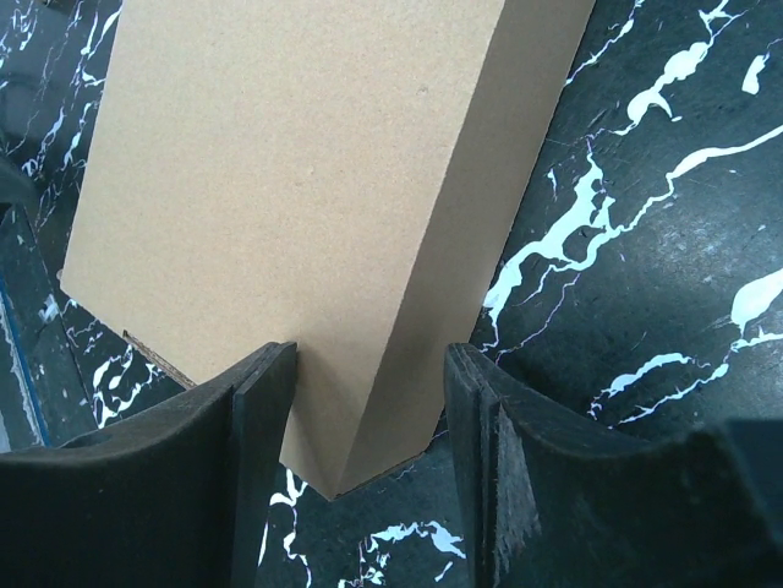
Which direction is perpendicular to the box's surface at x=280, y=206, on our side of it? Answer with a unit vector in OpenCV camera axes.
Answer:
x=-0.52, y=-0.03, z=-0.85
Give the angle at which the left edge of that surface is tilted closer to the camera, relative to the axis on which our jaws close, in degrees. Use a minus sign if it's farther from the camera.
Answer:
-33
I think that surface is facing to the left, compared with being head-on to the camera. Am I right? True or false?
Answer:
true
